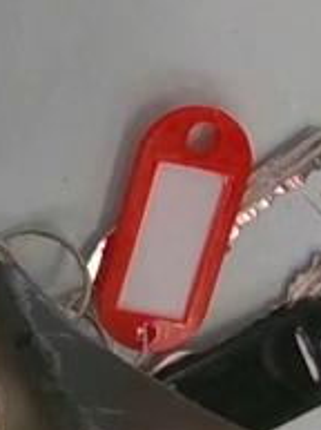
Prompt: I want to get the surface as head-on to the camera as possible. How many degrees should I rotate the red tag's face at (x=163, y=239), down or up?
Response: Turn it 16 degrees up.

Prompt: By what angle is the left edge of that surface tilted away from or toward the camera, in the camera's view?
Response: 20 degrees toward.

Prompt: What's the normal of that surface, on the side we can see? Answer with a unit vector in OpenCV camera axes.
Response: x=0.32, y=0.23, z=-0.92

